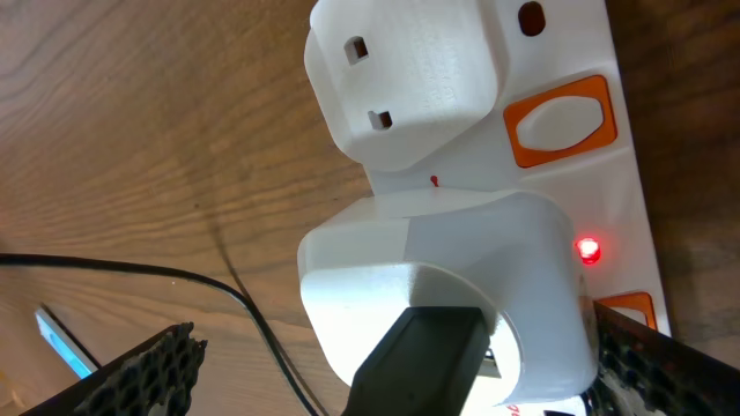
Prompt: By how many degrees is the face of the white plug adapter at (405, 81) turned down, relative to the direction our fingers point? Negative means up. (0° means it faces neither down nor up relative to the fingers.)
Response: 2

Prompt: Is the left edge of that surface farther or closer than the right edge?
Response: Farther.

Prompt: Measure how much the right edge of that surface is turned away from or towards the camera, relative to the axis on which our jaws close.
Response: Towards the camera by 31 degrees.

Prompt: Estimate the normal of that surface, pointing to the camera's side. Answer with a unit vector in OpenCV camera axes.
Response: (-0.52, 0.38, -0.76)

